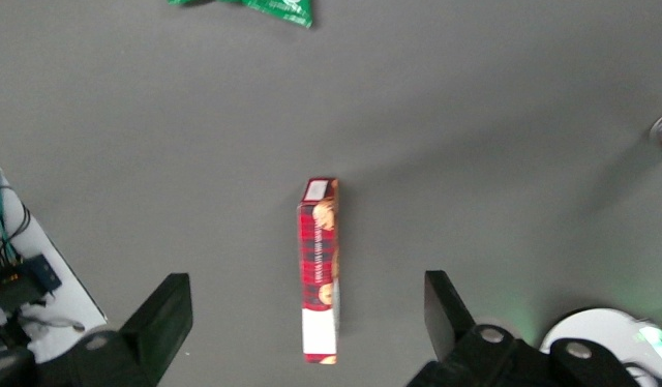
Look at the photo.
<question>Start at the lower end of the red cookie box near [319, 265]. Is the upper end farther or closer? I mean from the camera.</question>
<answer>Closer</answer>
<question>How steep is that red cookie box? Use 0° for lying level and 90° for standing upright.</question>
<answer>2 degrees</answer>
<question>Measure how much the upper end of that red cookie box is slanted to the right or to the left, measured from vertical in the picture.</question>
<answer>1 degree to the left</answer>
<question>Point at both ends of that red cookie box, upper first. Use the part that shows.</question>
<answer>[318, 178] and [321, 363]</answer>
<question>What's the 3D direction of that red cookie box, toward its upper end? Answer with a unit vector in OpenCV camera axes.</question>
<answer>(-0.01, -0.93, -0.38)</answer>
